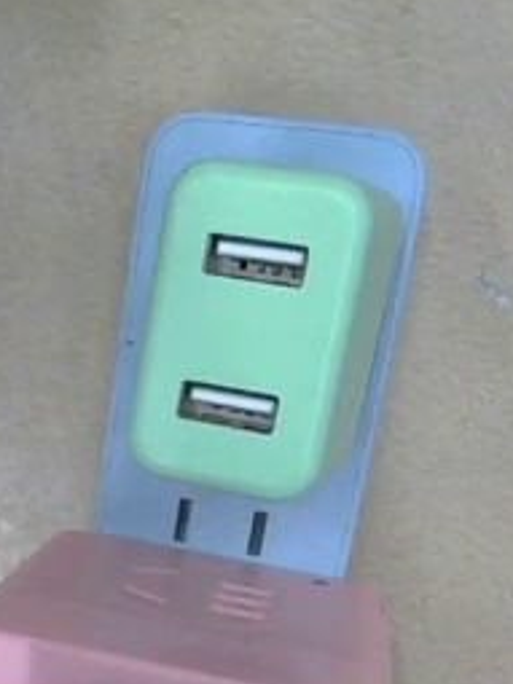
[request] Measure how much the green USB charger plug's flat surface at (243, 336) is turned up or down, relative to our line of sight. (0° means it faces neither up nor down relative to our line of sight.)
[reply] 2° down.
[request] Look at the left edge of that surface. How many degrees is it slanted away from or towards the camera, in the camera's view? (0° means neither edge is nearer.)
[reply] 7° away.
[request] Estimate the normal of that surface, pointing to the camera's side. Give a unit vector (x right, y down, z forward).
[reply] (-0.12, 0.04, -0.99)
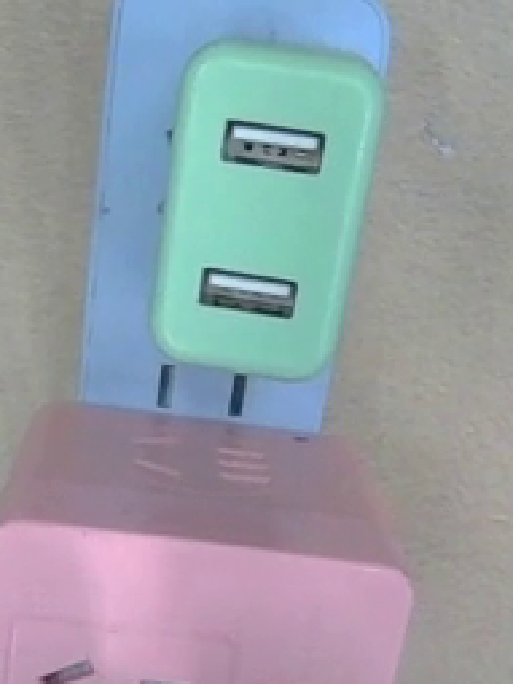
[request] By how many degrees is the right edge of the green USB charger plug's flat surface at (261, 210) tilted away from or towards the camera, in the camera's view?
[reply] 2° towards.
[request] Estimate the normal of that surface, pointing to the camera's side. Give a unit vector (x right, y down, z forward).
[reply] (-0.03, 0.20, -0.98)
